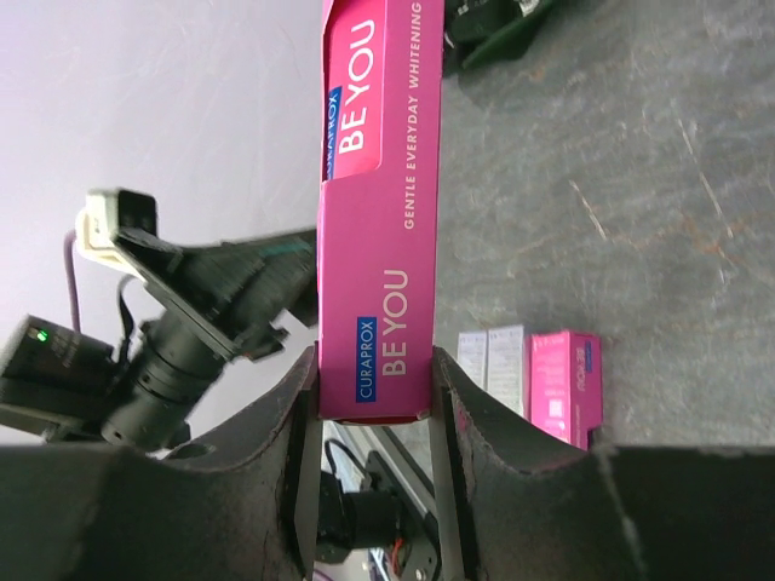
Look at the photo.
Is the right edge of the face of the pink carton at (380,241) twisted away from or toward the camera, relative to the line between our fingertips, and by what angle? Away by 8°
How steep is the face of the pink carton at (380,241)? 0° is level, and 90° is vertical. 73°
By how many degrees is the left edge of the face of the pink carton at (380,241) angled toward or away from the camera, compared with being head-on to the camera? Toward by 7°
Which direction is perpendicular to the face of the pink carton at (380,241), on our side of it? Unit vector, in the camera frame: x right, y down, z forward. (0.14, -0.01, -0.99)
